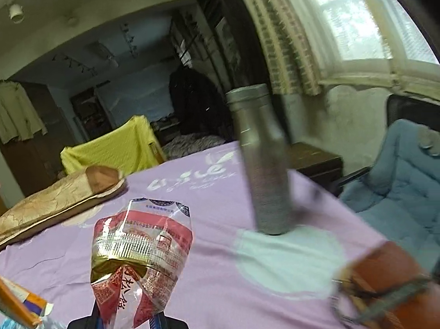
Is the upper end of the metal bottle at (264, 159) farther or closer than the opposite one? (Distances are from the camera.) Closer.
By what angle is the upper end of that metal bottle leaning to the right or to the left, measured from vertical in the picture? 11 degrees left.
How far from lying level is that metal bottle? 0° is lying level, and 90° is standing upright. 82 degrees.
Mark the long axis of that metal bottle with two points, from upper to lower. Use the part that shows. (245, 86) and (274, 235)
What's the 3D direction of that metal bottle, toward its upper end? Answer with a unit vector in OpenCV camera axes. (-0.22, -0.97, -0.15)
